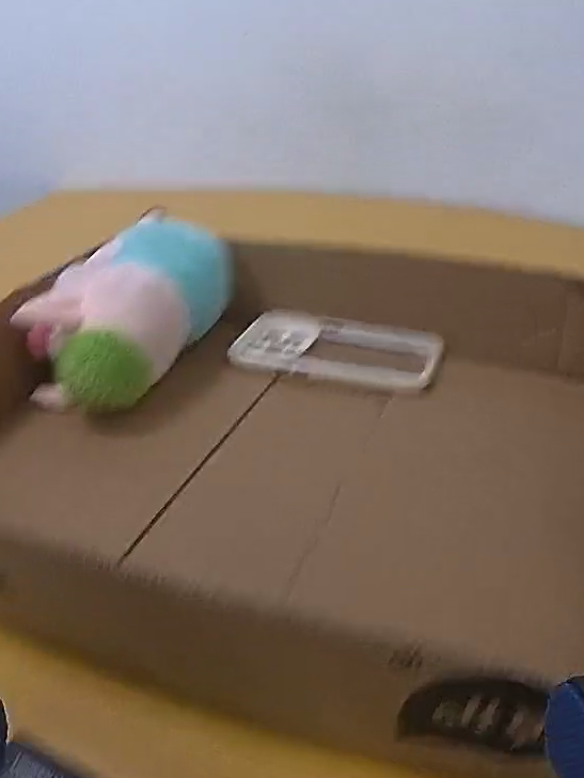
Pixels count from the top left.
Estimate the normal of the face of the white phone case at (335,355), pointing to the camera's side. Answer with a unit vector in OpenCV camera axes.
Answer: (-0.02, -0.84, -0.55)
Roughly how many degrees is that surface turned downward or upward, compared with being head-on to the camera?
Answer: 60° upward
